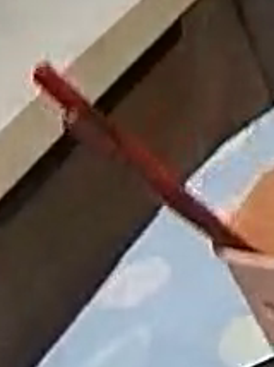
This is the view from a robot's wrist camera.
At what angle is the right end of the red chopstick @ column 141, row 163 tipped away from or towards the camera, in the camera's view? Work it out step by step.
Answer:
Ends: right column 250, row 256; left column 36, row 67
Axis, left to right (right, down, forward): x=0.71, y=0.60, z=0.36
Result: 21 degrees away.
